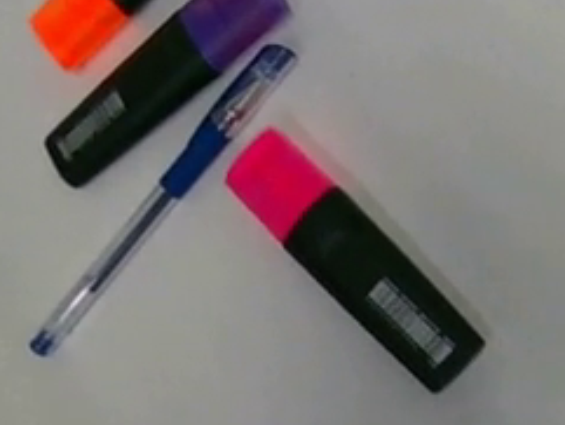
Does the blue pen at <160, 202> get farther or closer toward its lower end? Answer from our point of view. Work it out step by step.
Ends: lower <36, 354>; upper <287, 46>
Axis, upper to lower (right, down, forward): [-0.66, 0.72, 0.22]
Result: Farther.

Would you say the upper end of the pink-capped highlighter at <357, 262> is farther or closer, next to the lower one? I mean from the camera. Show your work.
Ends: upper <249, 148>; lower <461, 372>
Axis, lower to upper (right, down, forward): [-0.65, -0.67, 0.37]
Result: Farther.

